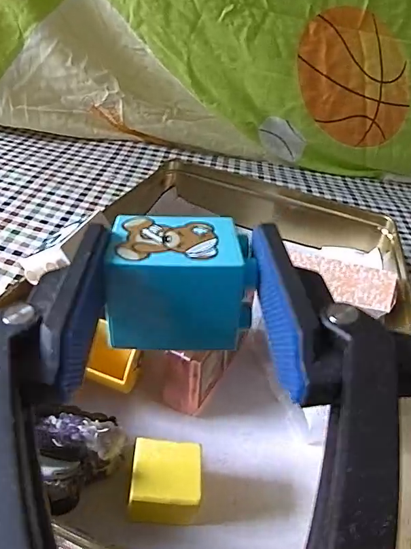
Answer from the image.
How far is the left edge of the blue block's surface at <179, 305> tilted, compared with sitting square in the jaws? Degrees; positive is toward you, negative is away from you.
-3

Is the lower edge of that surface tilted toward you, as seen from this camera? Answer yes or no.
No.

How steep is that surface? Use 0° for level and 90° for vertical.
84 degrees.

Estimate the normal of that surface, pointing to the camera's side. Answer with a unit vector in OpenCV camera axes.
[0.02, 0.54, -0.84]

